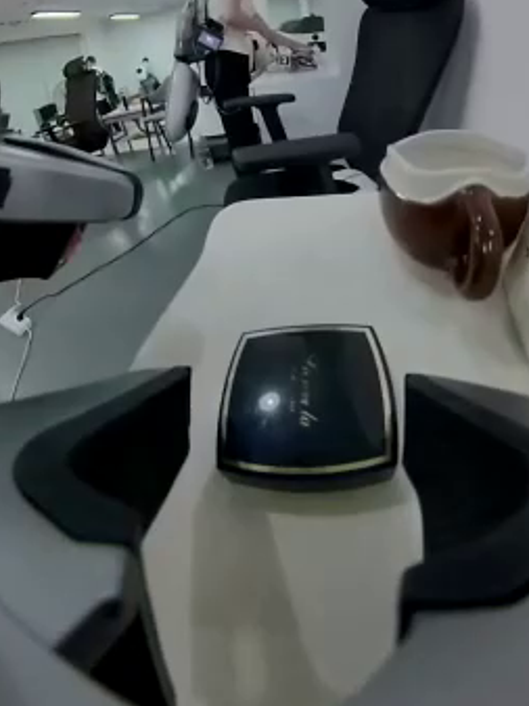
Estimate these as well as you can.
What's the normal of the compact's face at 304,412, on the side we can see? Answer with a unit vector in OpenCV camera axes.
(-0.20, -0.56, -0.80)
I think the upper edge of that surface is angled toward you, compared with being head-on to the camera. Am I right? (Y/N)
N
